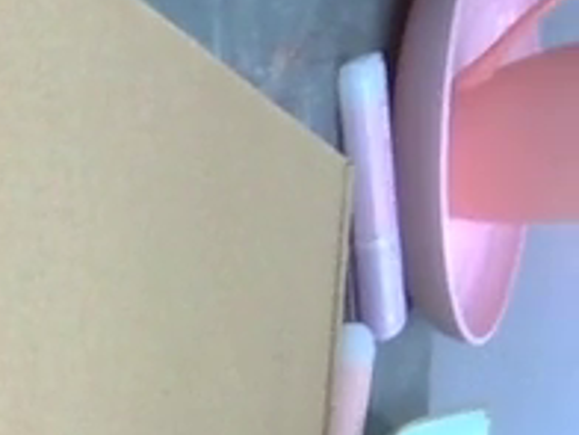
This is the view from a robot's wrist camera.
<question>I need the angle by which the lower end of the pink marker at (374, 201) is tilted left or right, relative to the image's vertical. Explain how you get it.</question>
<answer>Ends: lower (385, 339); upper (363, 56)
Result: 5° right</answer>
